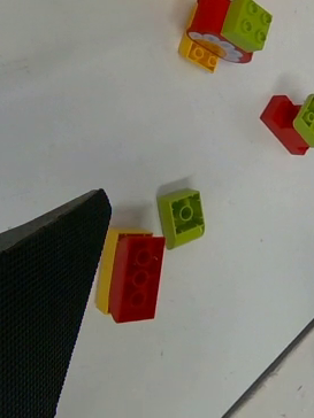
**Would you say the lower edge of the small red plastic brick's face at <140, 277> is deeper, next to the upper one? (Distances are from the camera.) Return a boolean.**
true

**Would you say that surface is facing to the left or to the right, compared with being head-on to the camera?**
right

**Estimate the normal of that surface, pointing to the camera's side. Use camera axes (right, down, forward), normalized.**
x=0.46, y=0.11, z=-0.88

